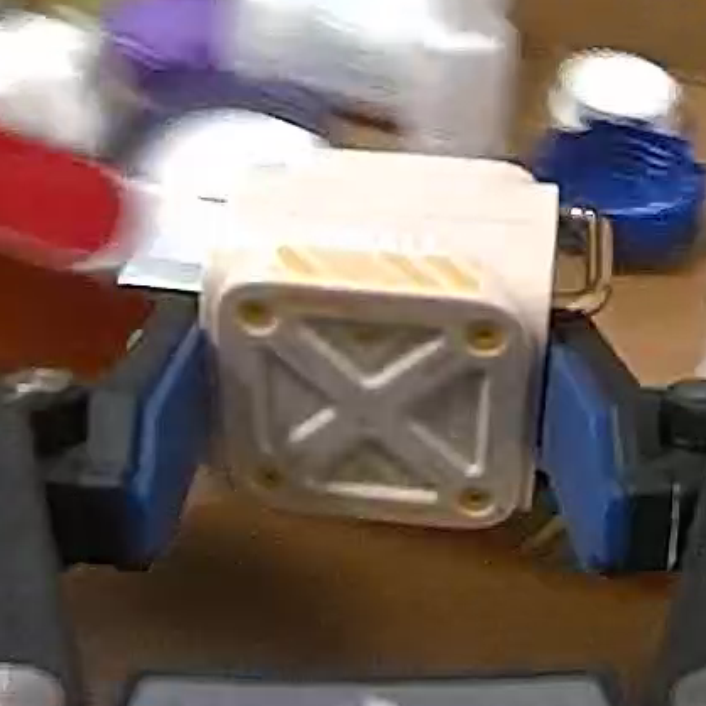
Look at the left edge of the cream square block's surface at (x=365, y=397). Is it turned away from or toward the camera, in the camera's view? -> Away.
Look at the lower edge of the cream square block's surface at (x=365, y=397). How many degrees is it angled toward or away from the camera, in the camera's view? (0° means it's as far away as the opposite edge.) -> 39 degrees away.
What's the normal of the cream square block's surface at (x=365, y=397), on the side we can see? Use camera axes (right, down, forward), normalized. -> [-0.13, 0.59, -0.79]
